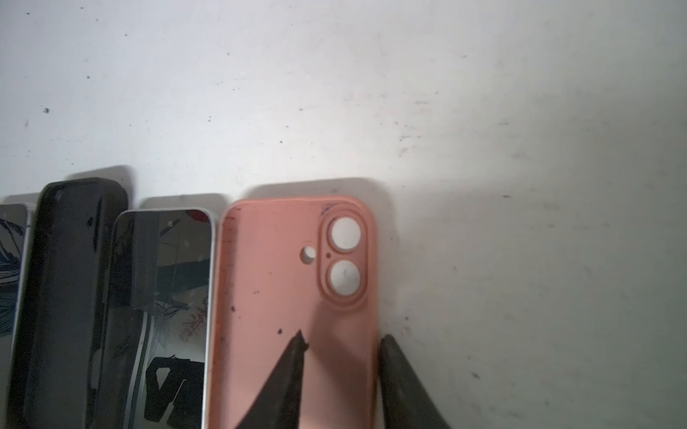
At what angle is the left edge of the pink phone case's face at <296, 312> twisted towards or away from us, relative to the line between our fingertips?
Away from us by 15°.
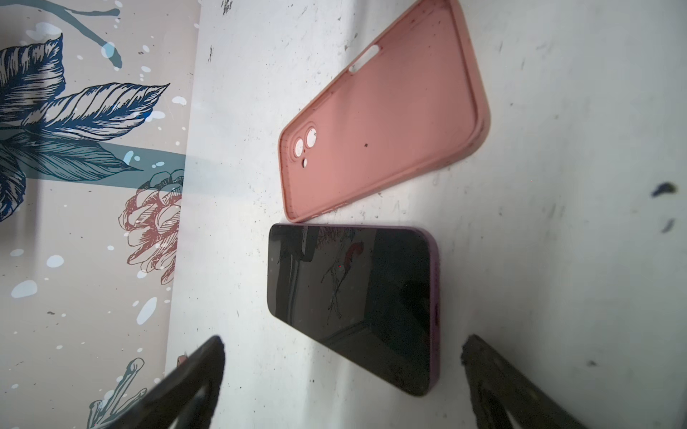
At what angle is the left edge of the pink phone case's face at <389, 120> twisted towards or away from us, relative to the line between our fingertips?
Away from us by 49°.
